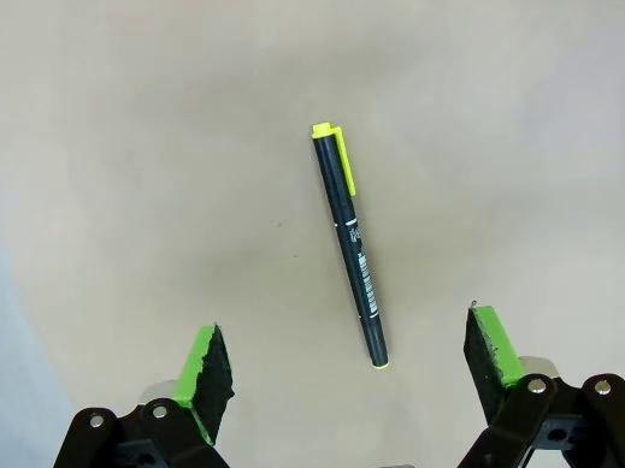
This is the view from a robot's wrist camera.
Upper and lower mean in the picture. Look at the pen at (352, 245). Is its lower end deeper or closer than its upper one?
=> Deeper
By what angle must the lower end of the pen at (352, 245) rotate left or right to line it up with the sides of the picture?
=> Turn it left by 13°
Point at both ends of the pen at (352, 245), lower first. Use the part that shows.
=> (379, 369) and (324, 122)
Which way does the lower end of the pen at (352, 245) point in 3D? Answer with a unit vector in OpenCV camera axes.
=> [0.23, 0.93, 0.28]
